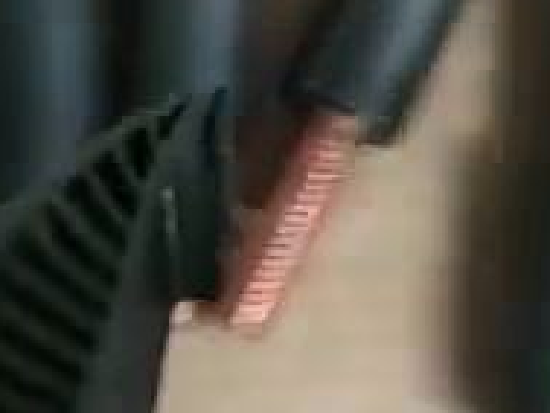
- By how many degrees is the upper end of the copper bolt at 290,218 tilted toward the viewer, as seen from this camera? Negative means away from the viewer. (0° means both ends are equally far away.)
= 2
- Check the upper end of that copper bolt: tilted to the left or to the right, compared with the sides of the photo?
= right
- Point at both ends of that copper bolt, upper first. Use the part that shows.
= 344,111 and 232,329
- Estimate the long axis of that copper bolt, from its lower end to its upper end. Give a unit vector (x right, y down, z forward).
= x=0.47, y=-0.88, z=-0.03
